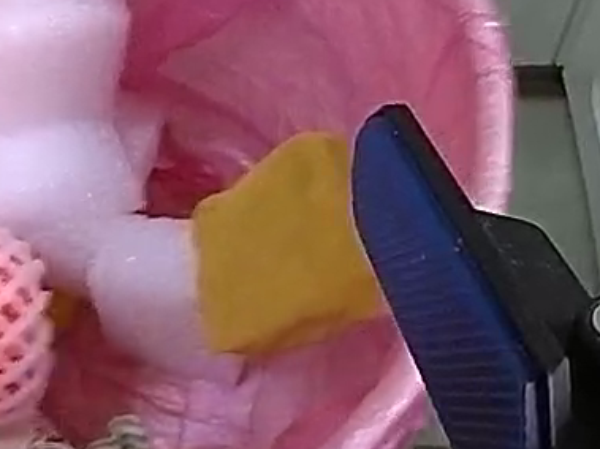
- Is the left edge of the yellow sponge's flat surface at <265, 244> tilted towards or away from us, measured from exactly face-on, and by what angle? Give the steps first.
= Normal (right, down, forward): (-0.78, 0.04, -0.62)
Result: 54 deg away.
